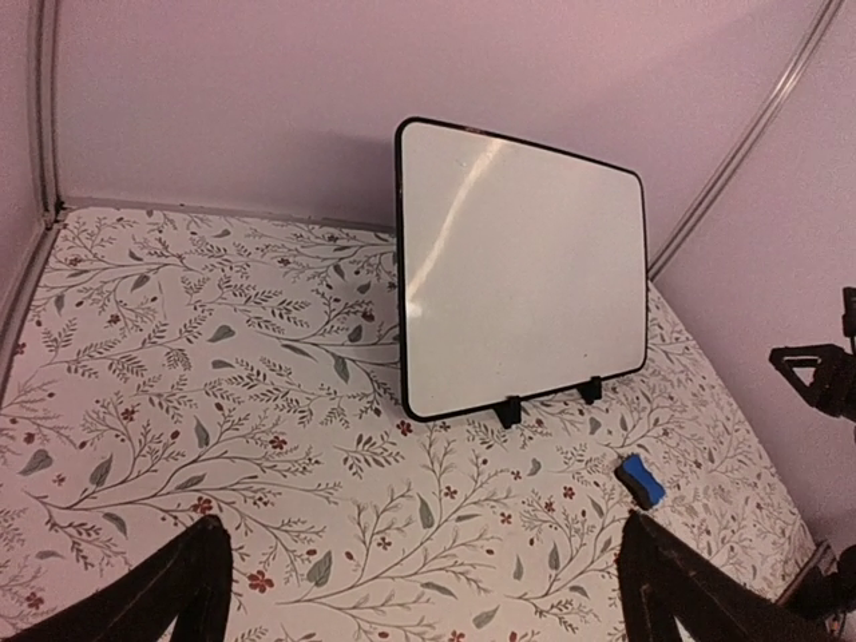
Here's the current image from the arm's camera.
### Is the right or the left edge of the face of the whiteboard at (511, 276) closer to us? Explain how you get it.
Normal (right, down, forward): (0.52, 0.07, -0.85)
Result: The left edge.

